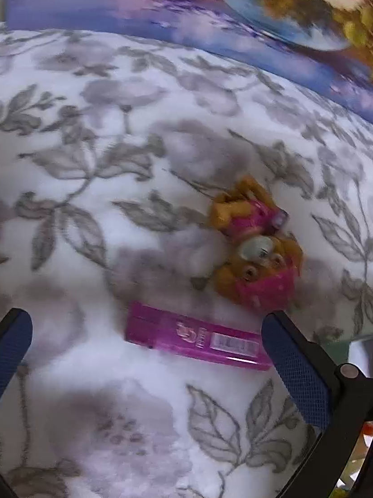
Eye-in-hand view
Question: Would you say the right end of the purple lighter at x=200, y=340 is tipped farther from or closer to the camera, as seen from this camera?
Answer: Farther from the camera.

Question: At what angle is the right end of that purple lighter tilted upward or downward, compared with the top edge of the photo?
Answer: Downward by 14°.

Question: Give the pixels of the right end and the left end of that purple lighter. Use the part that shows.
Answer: x=275, y=356 and x=125, y=319

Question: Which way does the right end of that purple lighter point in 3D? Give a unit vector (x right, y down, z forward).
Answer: [0.94, 0.31, 0.17]

